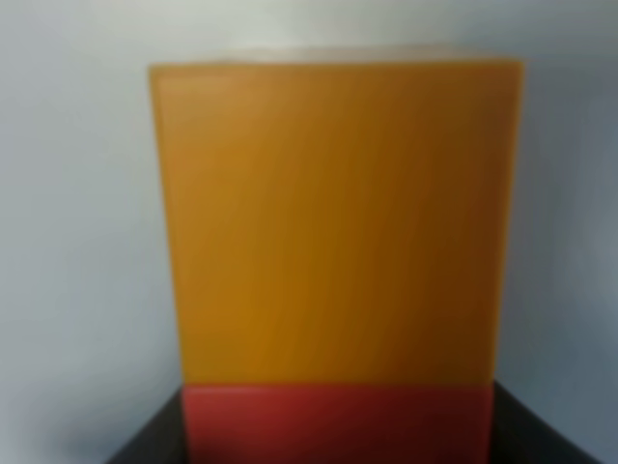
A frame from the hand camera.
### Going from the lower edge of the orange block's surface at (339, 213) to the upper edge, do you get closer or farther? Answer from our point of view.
Closer.

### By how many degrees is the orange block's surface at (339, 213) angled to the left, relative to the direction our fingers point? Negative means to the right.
3

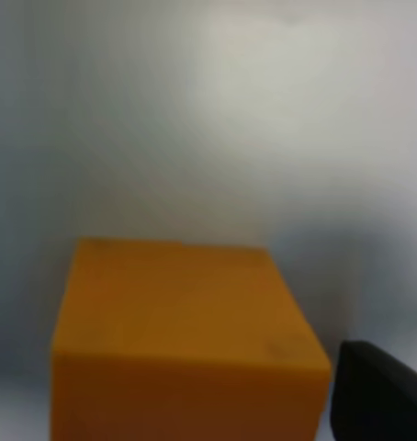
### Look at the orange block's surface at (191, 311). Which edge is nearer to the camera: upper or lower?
Lower.

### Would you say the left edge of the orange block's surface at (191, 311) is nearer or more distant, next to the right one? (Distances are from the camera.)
Nearer.

